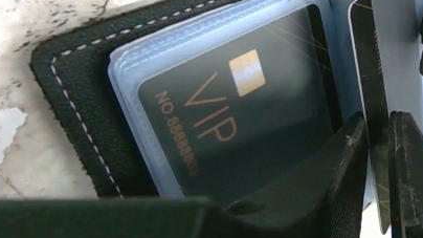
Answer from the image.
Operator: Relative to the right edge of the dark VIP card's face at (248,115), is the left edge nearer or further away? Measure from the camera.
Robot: Nearer
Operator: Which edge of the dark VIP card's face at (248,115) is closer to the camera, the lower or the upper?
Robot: Upper
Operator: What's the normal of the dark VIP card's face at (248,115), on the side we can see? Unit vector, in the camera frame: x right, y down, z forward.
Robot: [0.46, 0.26, -0.85]
